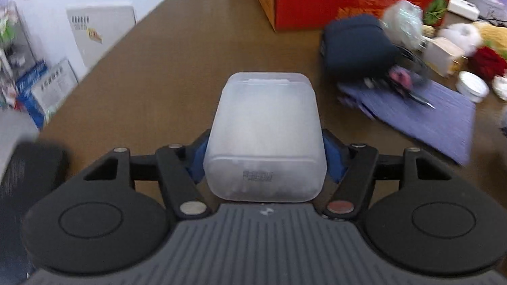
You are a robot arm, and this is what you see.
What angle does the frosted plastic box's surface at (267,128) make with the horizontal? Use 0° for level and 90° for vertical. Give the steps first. Normal (right, down, forward): x=-0.05, y=-0.61, z=-0.79
Up: x=-0.03, y=-0.61, z=-0.79
Result: 1°.
